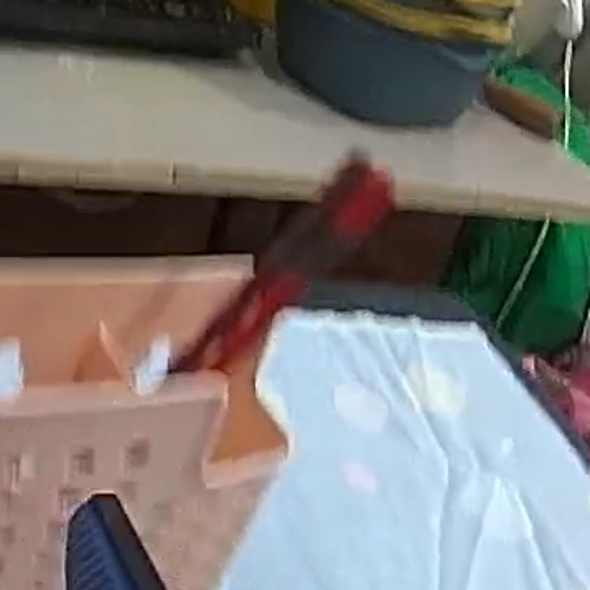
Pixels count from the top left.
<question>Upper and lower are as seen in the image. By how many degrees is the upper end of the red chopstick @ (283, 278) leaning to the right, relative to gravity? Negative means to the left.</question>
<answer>24</answer>
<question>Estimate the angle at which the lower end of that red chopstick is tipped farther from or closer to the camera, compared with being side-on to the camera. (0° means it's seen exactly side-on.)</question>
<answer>Farther from the camera by 13°.</answer>
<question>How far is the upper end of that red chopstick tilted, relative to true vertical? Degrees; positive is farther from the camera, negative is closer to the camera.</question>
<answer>15</answer>
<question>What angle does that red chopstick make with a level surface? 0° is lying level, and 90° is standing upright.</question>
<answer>63°.</answer>
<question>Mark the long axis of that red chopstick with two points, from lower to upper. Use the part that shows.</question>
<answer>(180, 382) and (381, 170)</answer>
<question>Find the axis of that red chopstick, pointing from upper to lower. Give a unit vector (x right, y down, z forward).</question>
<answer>x=-0.69, y=0.69, z=0.22</answer>
